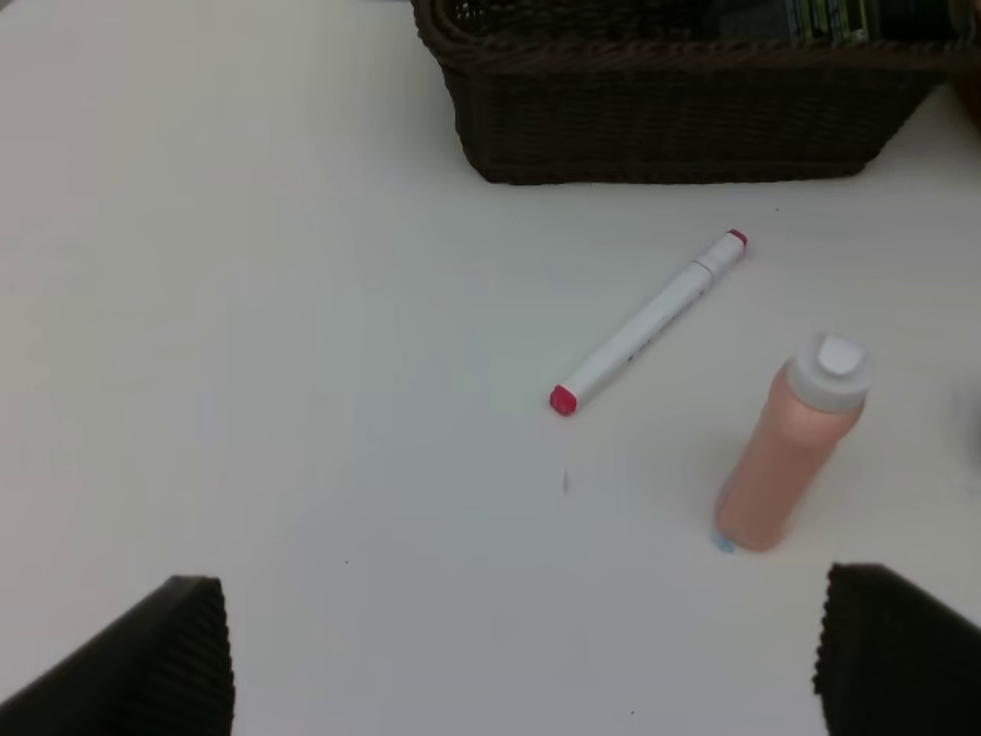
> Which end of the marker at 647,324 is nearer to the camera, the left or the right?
left
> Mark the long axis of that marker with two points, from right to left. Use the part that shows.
743,234 and 556,410
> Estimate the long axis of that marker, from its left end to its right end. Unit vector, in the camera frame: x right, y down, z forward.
(0.68, -0.59, 0.45)
